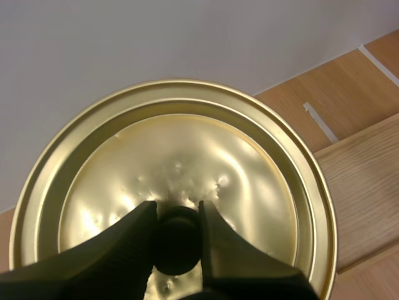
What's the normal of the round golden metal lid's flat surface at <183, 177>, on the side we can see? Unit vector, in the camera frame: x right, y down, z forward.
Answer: (0.02, -0.13, -0.99)
